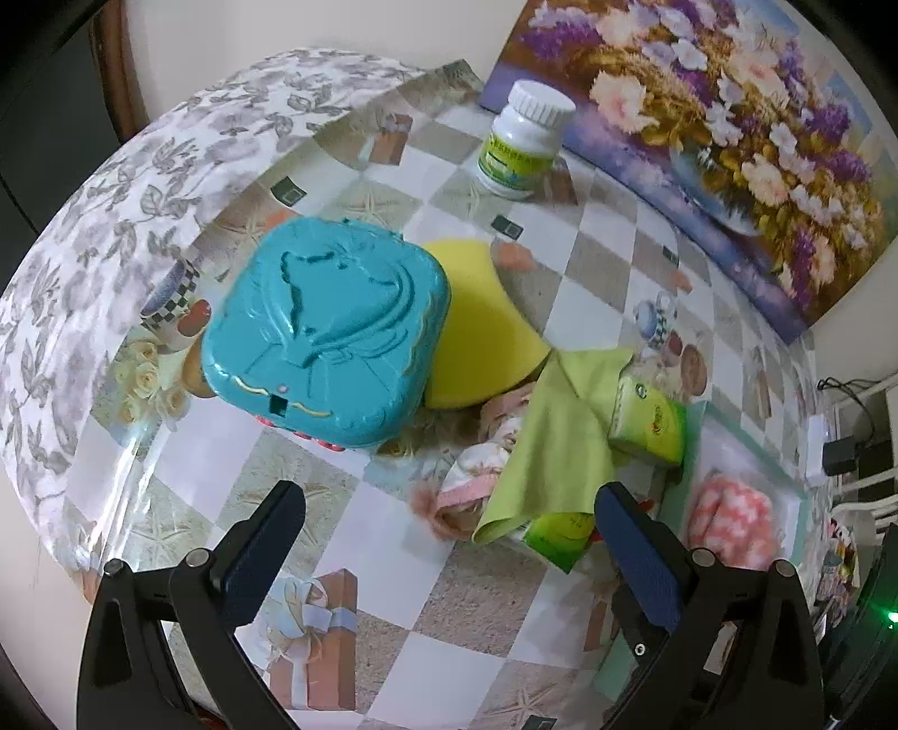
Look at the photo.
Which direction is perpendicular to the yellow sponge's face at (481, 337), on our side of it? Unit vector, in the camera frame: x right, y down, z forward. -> [0.23, -0.31, -0.92]
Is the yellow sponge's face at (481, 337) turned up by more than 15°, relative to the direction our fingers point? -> Yes.
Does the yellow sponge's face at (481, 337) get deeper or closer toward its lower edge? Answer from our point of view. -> Closer.
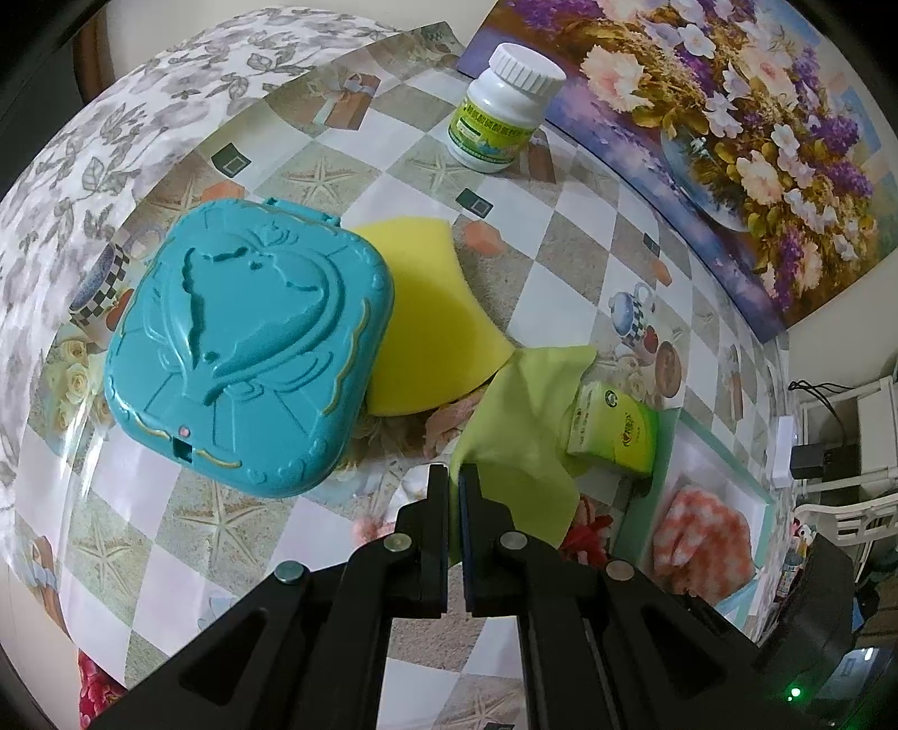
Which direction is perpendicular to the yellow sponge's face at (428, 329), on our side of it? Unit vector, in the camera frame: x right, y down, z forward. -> [0.34, -0.22, -0.91]
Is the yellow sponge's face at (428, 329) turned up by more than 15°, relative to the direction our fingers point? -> Yes.
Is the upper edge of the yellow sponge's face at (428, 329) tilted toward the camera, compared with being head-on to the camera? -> No.
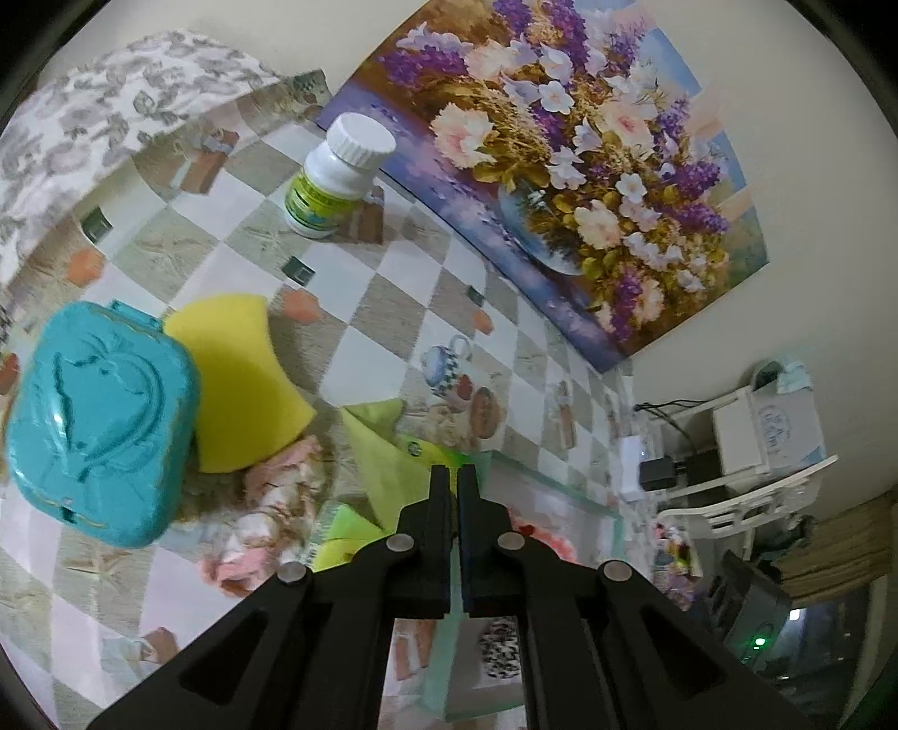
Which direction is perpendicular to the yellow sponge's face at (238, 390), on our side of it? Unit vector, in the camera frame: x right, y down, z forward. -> [0.67, -0.31, -0.67]
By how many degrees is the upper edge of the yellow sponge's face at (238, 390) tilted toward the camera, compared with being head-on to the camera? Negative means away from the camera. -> -15
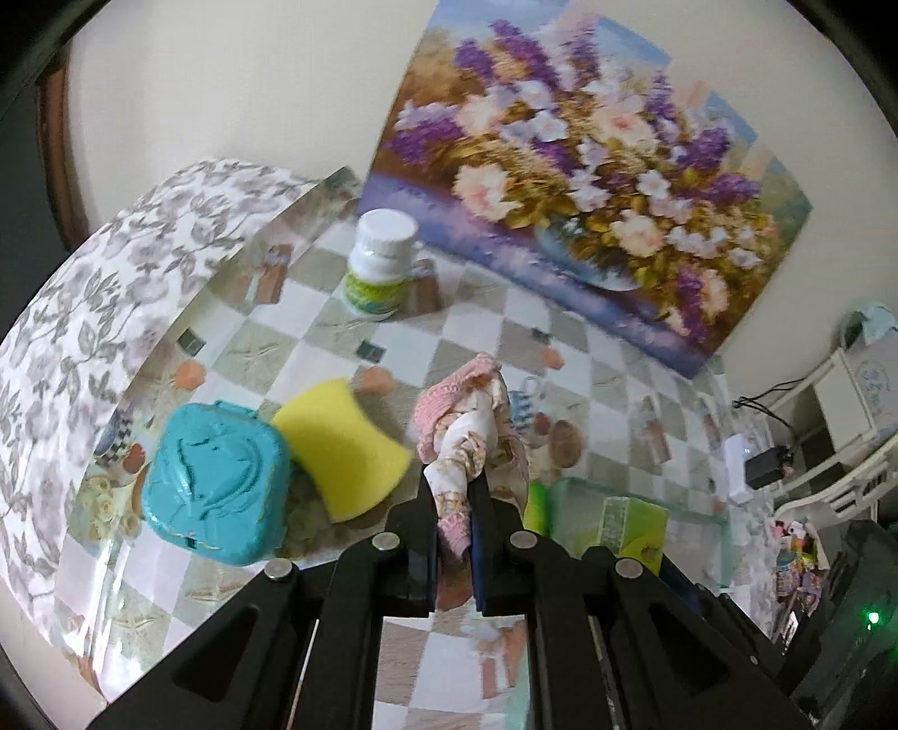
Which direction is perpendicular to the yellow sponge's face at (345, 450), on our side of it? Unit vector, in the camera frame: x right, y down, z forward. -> [0.35, -0.53, -0.77]
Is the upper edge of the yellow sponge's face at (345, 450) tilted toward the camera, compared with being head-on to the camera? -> No.
